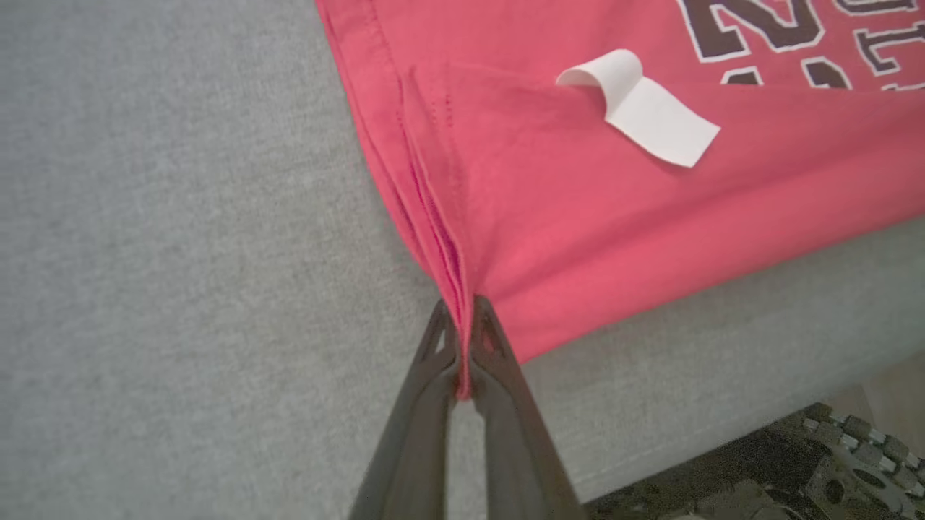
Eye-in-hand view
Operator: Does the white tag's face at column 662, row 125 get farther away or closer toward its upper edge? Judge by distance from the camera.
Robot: farther away
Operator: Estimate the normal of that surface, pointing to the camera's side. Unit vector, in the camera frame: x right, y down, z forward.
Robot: x=0.04, y=-0.20, z=-0.98
